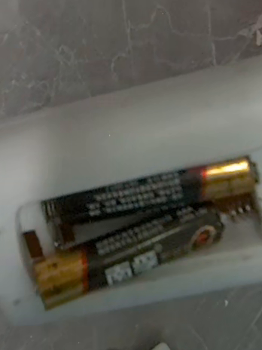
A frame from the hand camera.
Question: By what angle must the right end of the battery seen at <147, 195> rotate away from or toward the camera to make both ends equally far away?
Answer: turn it away from the camera by 3°

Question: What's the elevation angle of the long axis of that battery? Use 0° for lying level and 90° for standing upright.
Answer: 26°

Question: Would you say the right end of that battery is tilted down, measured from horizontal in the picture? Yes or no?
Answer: no

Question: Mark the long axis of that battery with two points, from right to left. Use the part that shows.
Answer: <257, 175> and <43, 213>

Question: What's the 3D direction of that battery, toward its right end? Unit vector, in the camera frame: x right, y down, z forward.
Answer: x=0.98, y=-0.18, z=-0.07

